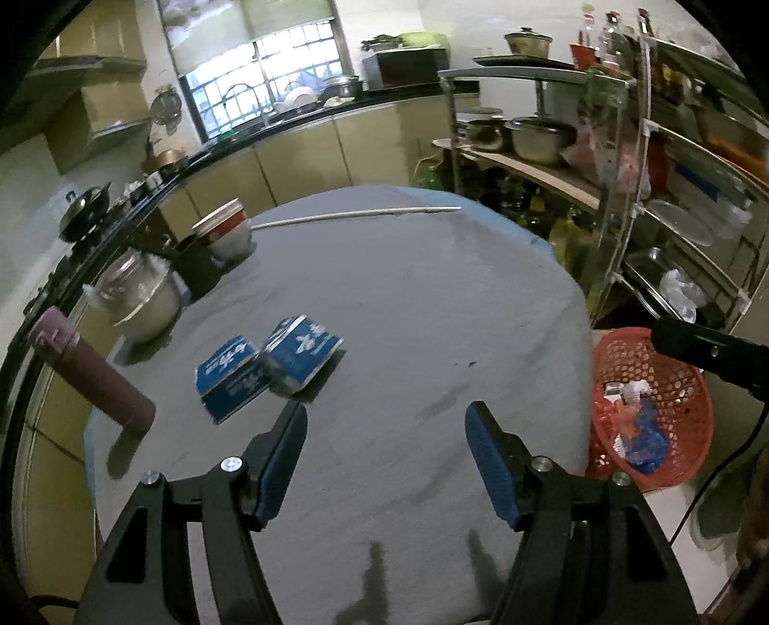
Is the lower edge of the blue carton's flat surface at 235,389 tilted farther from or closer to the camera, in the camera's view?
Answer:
Farther from the camera.
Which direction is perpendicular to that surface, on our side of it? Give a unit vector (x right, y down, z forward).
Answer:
(0.51, 0.23, -0.83)
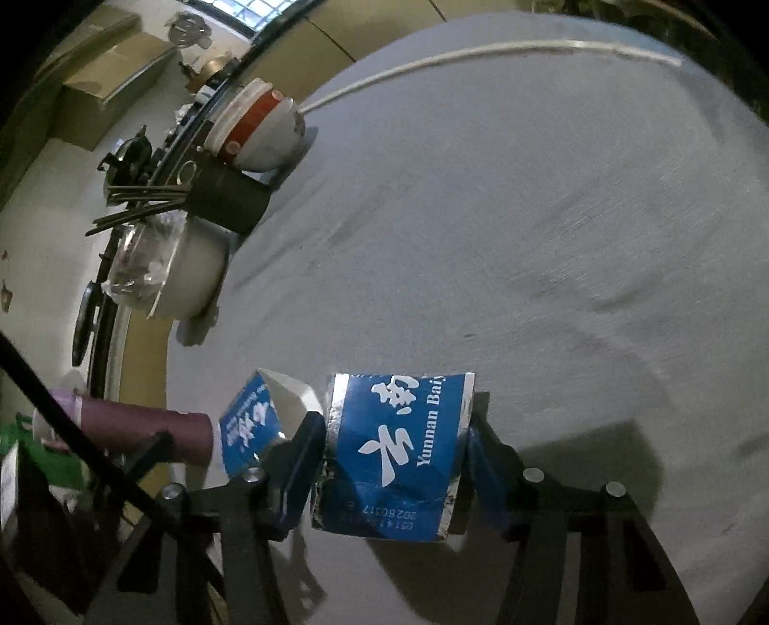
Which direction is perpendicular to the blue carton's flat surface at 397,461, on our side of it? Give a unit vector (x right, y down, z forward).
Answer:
(-0.24, -0.34, -0.91)
